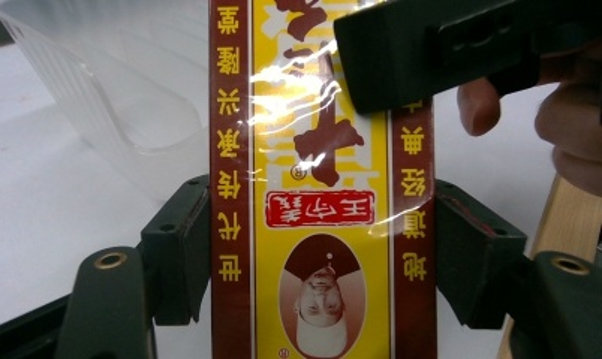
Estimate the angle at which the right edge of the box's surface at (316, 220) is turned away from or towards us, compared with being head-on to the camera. Away from us by 4°.
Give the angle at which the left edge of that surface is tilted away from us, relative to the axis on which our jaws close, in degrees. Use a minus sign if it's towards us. 1
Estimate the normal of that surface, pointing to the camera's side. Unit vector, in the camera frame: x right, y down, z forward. [0.03, 0.02, -1.00]
